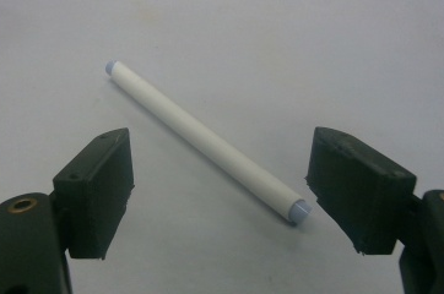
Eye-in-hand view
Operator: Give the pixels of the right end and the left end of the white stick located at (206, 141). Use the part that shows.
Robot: (304, 217) and (108, 65)
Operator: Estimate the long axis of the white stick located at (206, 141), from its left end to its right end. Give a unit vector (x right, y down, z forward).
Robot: (0.76, 0.58, -0.30)
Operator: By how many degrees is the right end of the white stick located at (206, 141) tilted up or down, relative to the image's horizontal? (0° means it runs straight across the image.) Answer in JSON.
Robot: {"direction": "down", "degrees": 38}
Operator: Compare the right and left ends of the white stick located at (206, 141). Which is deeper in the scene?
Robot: The left end.
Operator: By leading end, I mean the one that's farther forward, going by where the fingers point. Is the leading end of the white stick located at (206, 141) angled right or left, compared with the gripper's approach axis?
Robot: Left.
